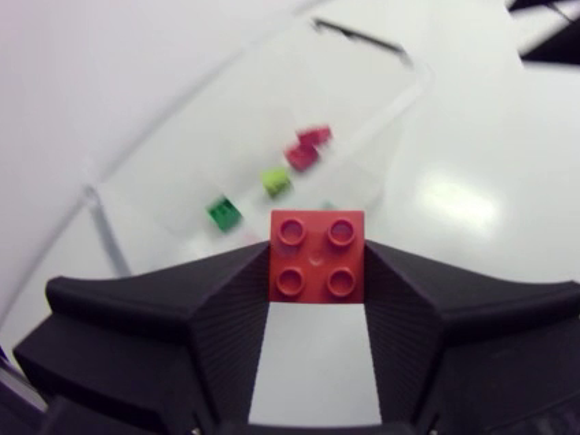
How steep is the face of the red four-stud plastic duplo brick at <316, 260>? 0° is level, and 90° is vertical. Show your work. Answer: Normal (right, down, forward): x=-0.12, y=-0.16, z=-0.98
Up: x=-0.21, y=-0.45, z=-0.87
Result: 19°
